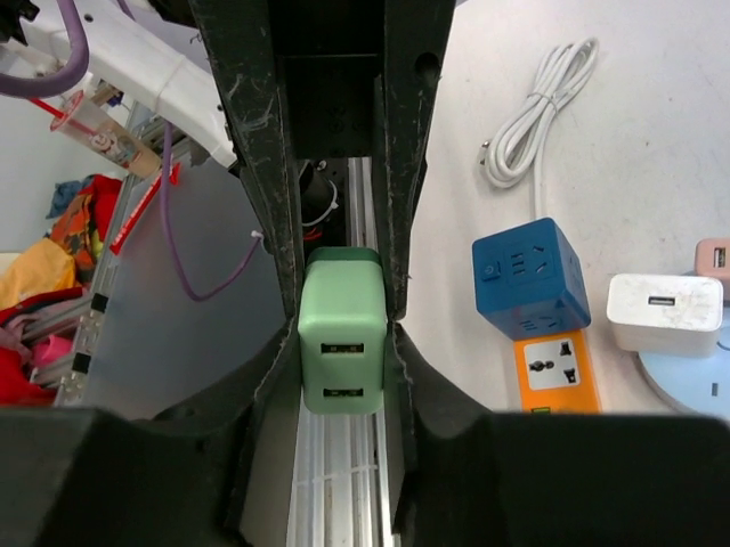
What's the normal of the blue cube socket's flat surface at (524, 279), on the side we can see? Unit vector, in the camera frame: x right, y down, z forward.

[-0.59, -0.42, -0.69]

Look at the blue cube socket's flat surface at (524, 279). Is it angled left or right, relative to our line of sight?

Left

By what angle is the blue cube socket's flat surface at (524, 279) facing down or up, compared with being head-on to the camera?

26° up

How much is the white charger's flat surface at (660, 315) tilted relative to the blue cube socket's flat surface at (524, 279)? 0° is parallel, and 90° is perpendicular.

6°

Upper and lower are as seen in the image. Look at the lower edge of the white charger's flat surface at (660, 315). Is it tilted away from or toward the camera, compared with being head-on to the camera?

Toward the camera

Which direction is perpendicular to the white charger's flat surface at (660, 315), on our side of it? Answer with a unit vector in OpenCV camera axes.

[-0.52, -0.42, -0.75]

